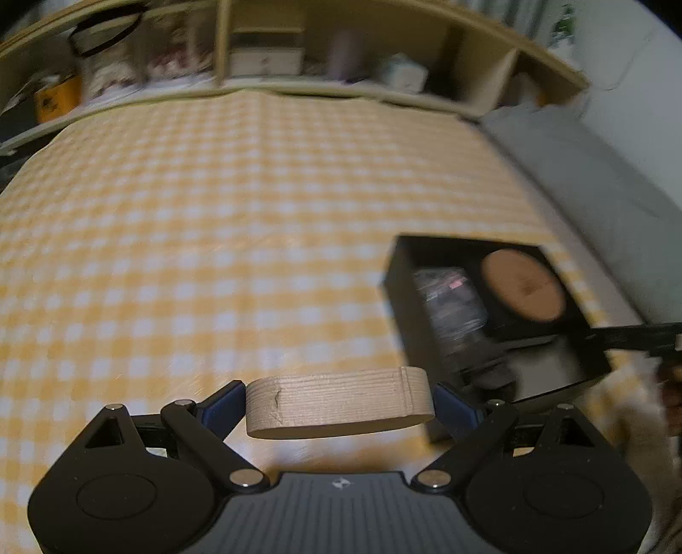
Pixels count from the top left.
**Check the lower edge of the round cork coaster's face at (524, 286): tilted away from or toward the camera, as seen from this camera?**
Toward

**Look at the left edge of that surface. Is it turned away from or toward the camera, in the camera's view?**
Toward

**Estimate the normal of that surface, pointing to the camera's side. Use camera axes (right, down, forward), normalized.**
(0.14, -0.68, -0.72)

